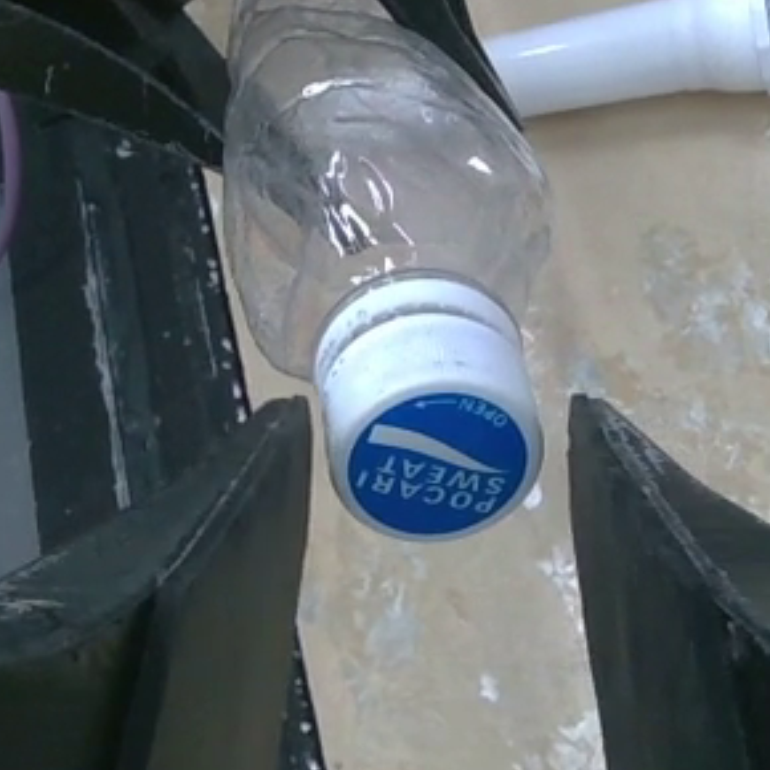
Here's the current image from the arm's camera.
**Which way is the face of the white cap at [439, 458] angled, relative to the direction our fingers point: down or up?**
Up.

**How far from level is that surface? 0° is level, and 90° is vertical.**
52 deg.

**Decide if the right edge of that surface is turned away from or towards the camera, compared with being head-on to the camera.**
Away from the camera.

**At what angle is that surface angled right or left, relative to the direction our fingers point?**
Right by 8 deg.

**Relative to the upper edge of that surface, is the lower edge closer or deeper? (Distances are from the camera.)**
Deeper.

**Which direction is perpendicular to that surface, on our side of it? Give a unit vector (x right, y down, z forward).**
(0.07, 0.54, -0.84)

